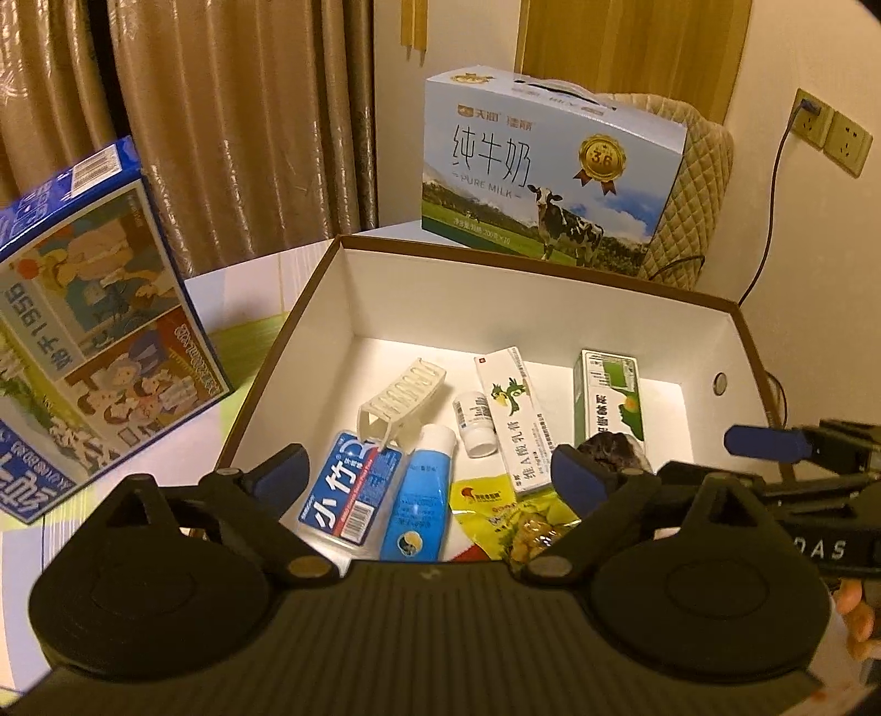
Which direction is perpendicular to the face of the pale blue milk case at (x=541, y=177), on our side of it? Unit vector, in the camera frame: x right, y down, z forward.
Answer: x=-0.54, y=0.62, z=-0.57
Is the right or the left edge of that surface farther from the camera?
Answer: the left edge
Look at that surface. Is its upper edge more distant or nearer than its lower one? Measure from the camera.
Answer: nearer
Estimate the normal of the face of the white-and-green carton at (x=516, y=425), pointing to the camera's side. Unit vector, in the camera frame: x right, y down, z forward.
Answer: x=-0.20, y=-0.62, z=-0.76
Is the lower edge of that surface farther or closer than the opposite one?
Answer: closer
